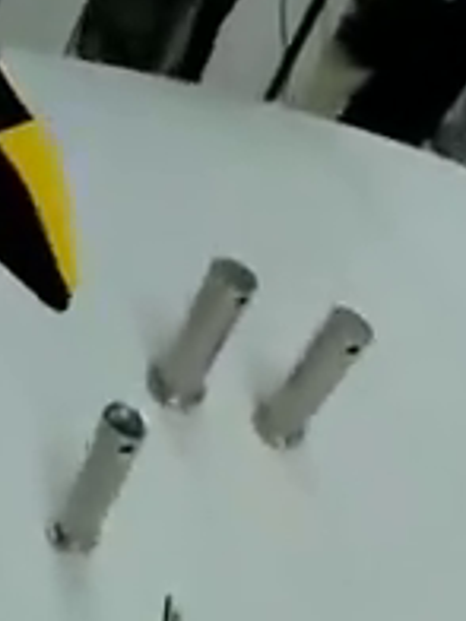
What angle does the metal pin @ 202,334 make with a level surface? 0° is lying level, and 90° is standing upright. 89°
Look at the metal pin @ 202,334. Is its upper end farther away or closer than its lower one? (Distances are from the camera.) Closer
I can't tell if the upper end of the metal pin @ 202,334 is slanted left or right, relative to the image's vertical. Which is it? Right
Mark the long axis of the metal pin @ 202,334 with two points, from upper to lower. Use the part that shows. 240,263 and 164,404
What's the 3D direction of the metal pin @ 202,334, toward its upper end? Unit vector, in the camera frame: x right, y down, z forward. (0.41, -0.73, -0.55)
